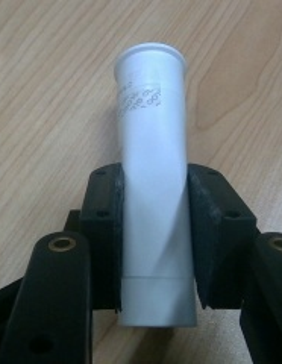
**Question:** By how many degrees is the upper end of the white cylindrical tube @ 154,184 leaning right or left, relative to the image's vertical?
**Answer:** Left by 2 degrees.

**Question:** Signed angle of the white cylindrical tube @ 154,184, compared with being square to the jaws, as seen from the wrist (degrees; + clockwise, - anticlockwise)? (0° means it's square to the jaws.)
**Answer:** 0

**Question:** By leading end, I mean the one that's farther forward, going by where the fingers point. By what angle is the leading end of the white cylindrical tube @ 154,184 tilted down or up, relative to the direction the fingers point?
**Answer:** Up by 55 degrees.

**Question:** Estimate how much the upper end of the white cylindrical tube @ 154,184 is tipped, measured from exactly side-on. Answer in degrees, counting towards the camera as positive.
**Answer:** -20

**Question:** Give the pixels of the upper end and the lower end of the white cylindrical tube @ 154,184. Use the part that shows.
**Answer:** 149,43 and 159,326

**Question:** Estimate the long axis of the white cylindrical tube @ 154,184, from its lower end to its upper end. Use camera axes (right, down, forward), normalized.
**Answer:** [-0.02, -0.95, 0.30]

